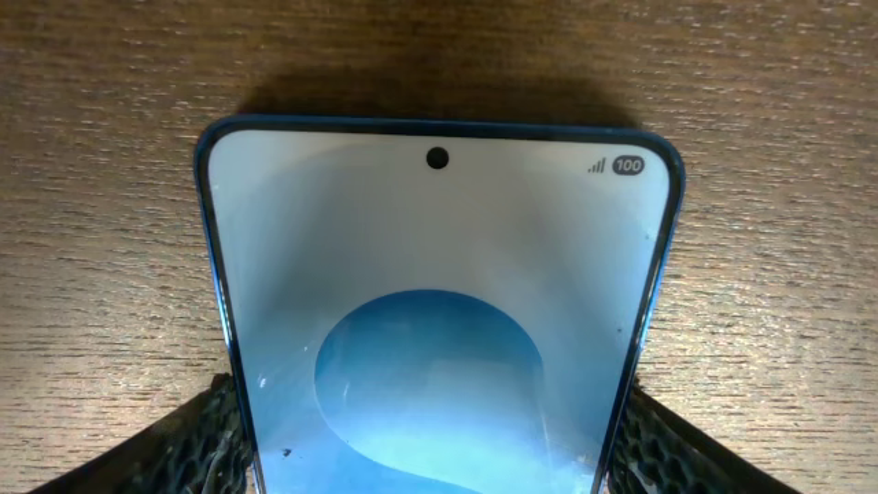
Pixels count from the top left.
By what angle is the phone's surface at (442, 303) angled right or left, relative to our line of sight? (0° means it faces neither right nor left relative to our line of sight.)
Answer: Left by 2°.
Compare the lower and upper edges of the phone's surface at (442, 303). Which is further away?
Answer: The lower edge.
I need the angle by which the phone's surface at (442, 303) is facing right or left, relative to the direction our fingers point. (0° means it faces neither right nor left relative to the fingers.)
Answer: Left by 2°.
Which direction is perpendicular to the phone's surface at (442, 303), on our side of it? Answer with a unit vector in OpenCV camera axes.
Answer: [-0.03, 0.40, -0.91]
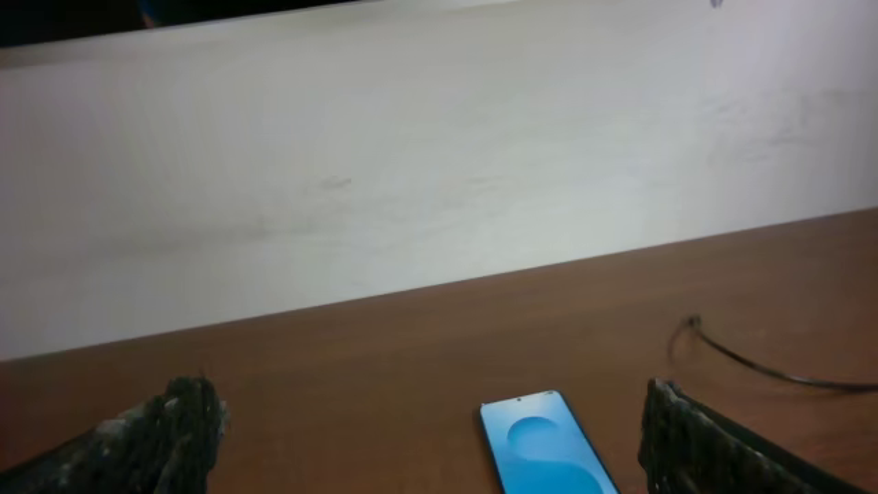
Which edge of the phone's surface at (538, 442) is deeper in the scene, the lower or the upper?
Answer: The upper edge.
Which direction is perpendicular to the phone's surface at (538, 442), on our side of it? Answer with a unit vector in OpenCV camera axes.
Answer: [-0.15, -0.92, -0.36]
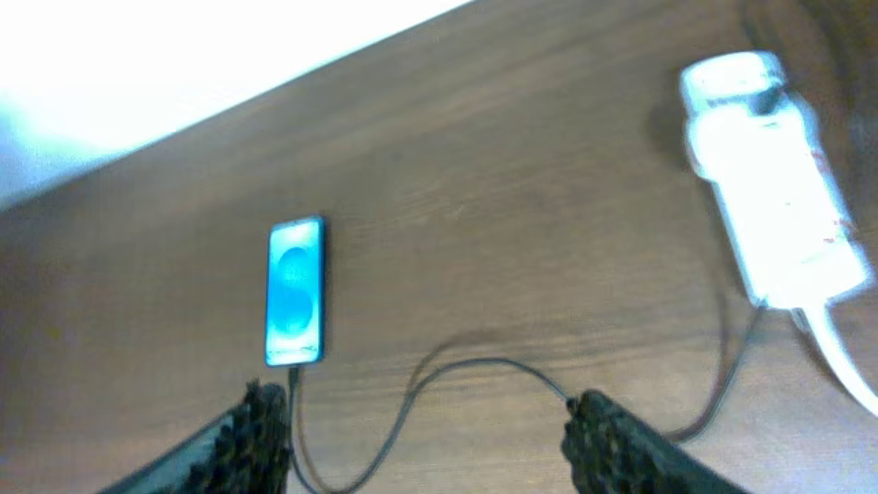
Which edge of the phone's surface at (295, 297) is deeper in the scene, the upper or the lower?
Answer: The upper edge.
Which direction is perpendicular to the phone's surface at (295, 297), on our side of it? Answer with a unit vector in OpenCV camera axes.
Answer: [-0.38, -0.25, -0.89]
